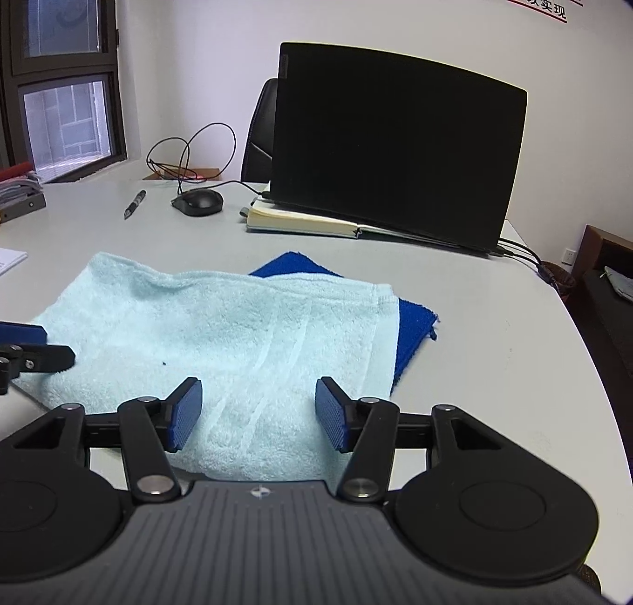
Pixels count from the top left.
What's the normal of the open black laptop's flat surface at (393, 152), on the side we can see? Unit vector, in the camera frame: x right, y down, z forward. [-0.20, 0.50, -0.84]
